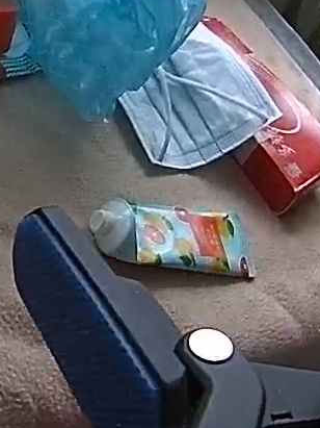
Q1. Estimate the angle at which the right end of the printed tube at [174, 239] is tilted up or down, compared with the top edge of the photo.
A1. down by 8°

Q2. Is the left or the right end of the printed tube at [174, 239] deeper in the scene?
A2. right

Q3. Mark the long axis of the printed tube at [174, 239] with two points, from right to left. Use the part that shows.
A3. [258, 250] and [88, 225]

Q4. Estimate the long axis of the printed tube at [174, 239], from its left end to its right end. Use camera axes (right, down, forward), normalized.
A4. [0.70, 0.14, 0.70]

